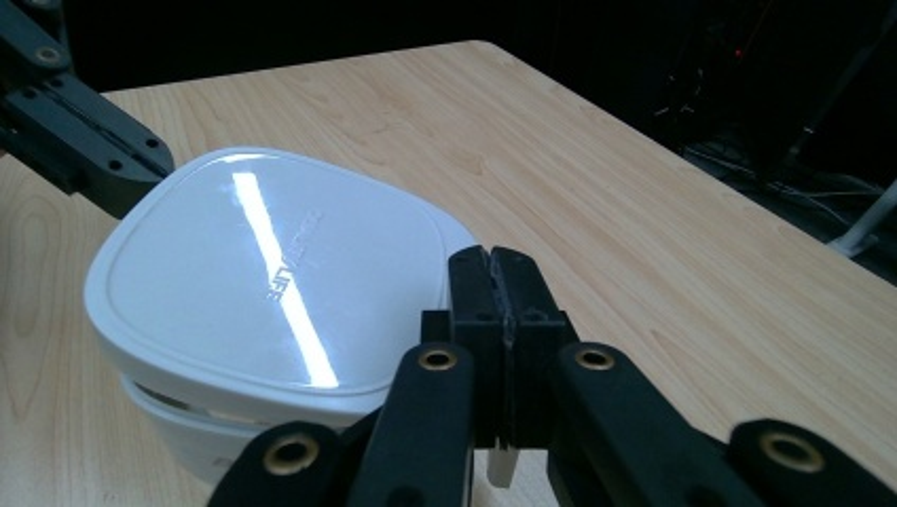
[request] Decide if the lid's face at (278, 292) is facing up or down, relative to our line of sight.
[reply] up
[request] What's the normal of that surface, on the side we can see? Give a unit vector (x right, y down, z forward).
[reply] (0.31, -0.62, -0.72)
